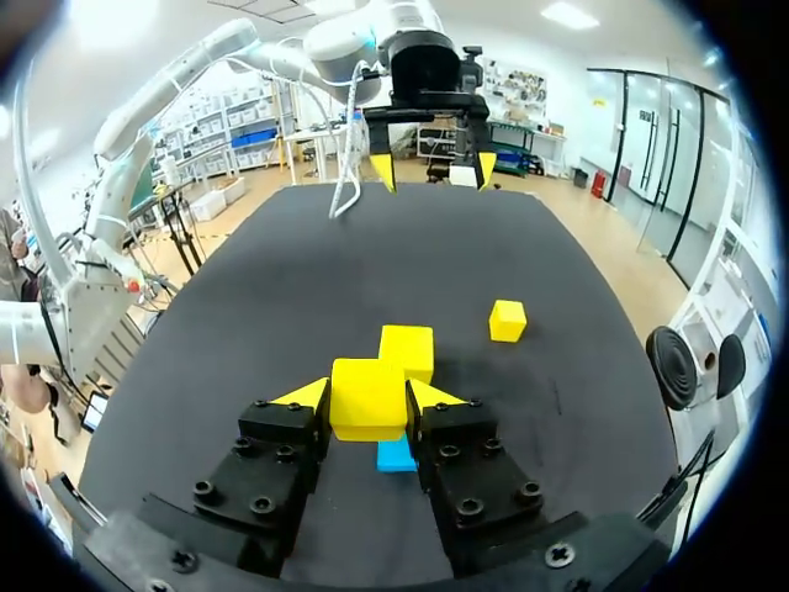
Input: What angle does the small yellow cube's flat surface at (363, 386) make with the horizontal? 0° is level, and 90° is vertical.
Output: 4°
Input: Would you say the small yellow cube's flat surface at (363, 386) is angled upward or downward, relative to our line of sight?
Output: up
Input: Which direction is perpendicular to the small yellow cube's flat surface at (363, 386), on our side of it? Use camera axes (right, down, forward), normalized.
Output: x=0.06, y=-0.76, z=-0.64
